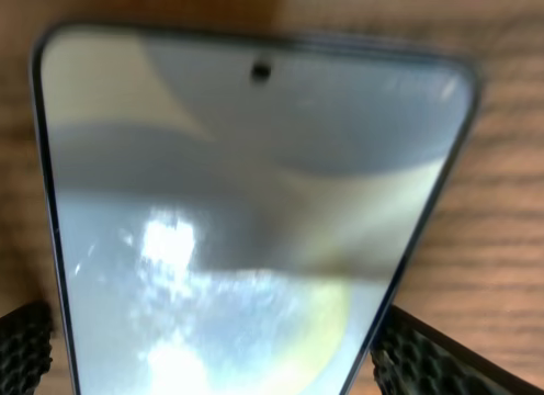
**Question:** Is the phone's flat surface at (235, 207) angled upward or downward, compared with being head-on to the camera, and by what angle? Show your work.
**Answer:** Normal (right, down, forward): (0.16, 0.47, -0.87)
Result: 30 degrees downward.

